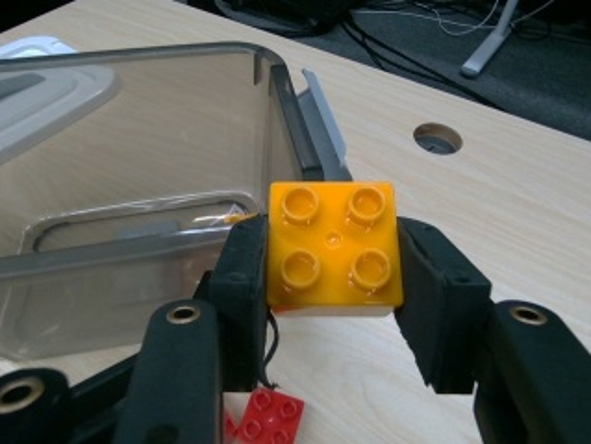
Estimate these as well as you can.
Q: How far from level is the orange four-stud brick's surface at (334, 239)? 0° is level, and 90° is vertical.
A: 19 deg
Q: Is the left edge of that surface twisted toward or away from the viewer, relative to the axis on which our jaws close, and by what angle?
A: away from the viewer by 3 deg
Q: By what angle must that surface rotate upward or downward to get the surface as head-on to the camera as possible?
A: turn it downward by 17 deg
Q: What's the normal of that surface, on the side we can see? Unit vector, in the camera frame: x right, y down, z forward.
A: (-0.04, -0.33, -0.94)
